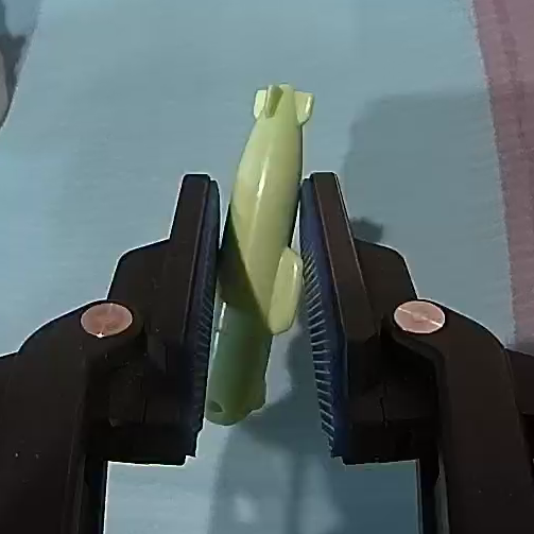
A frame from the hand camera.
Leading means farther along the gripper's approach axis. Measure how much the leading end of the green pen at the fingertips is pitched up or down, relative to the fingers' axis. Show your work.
Ends: upper 285,84; lower 235,427
Axis, lower to upper (right, down, forward): x=0.14, y=-0.99, z=-0.05
Fingers: x=-0.02, y=-0.59, z=0.81
Result: 57 deg up
